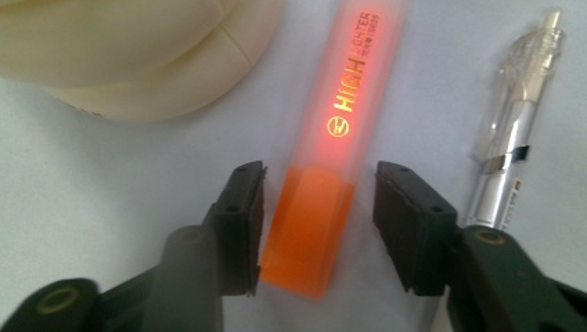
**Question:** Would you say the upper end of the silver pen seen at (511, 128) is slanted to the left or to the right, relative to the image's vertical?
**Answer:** to the right

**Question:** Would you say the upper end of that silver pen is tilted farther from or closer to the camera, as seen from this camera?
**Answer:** farther from the camera

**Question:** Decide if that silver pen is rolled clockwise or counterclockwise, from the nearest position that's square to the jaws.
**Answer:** clockwise

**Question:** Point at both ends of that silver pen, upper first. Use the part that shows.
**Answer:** (542, 10) and (485, 230)

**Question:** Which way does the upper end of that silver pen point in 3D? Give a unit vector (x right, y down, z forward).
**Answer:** x=0.32, y=-0.94, z=0.10

